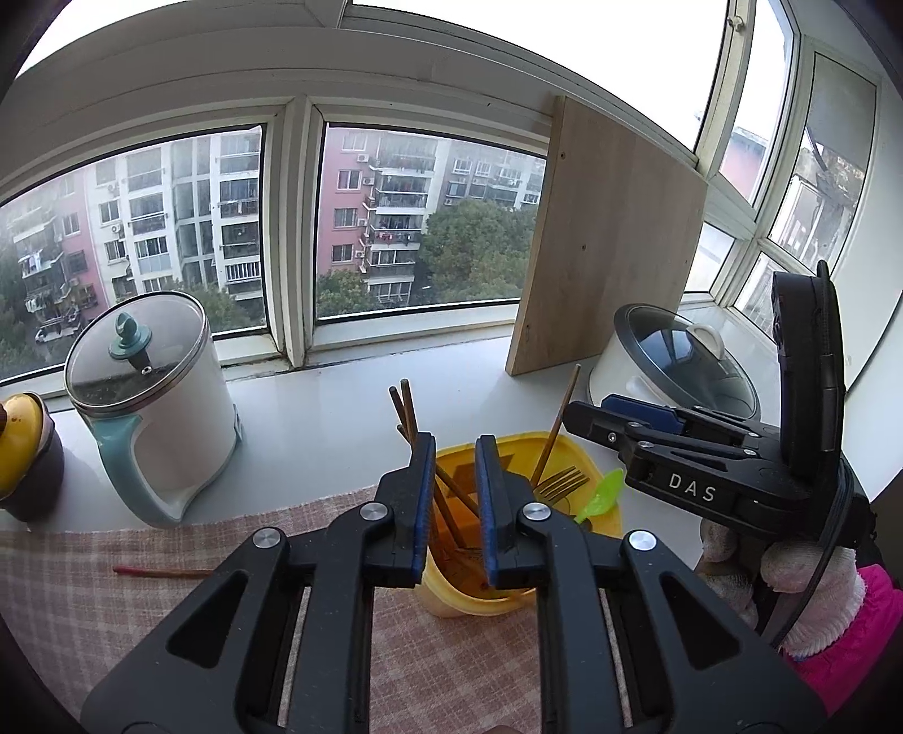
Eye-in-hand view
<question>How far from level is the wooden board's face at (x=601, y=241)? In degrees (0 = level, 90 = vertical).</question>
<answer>80 degrees</answer>
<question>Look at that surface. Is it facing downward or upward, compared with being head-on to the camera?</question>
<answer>down</answer>
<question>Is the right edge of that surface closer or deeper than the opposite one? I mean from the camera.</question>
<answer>deeper</answer>
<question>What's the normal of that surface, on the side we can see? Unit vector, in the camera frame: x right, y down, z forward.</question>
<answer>[0.48, 0.51, -0.71]</answer>
